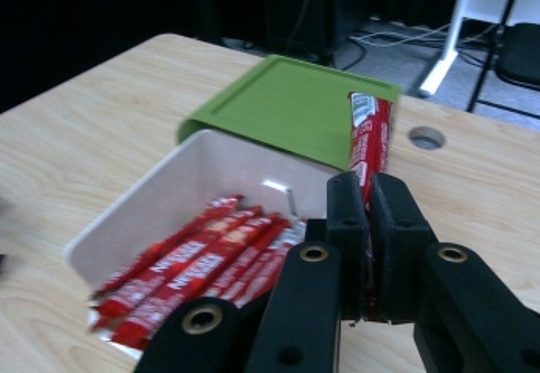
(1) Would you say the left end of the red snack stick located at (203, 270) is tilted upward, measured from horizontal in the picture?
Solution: No
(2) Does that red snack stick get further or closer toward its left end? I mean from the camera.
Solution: Closer
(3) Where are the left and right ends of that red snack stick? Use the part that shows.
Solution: (113, 342) and (275, 212)
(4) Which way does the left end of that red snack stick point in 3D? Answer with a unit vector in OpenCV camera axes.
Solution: [-0.61, 0.43, -0.66]
